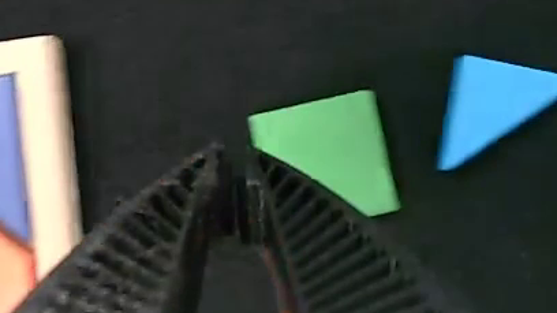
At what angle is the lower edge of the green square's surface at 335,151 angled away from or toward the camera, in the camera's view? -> Toward by 5°
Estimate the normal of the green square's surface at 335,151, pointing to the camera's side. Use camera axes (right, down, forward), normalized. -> x=0.04, y=-0.08, z=-1.00
